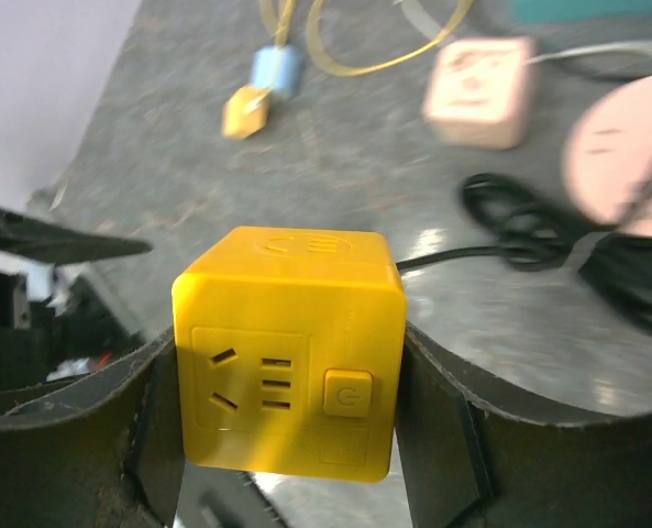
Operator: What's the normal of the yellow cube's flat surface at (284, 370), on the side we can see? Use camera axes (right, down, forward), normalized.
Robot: [-0.04, 0.28, -0.96]
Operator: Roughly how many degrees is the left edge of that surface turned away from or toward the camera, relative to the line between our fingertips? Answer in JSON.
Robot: {"direction": "away", "degrees": 6}
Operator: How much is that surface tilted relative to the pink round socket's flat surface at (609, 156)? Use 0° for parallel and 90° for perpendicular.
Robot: 34°
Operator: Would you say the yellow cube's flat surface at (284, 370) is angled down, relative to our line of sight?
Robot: Yes
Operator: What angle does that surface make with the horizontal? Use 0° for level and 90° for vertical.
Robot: 33°
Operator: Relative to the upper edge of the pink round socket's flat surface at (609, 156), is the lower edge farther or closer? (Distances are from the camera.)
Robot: Closer
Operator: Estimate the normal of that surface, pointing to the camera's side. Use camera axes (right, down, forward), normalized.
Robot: [-0.50, -0.07, -0.86]
